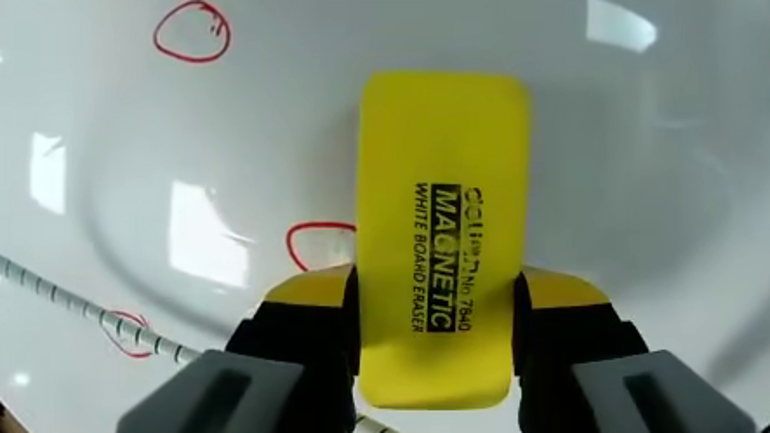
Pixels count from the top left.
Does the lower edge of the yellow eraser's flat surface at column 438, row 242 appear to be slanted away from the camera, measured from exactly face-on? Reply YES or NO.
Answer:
YES
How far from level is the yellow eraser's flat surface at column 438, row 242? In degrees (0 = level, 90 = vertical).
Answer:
2°.
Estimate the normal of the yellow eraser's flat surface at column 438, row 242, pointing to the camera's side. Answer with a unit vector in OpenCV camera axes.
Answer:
[-0.08, 0.14, -0.99]
